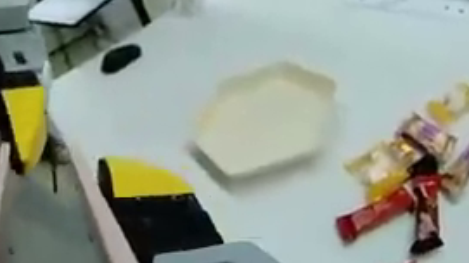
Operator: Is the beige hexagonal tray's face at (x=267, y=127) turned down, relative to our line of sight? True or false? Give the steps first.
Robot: Normal (right, down, forward): x=-0.21, y=-0.70, z=-0.69
Result: False
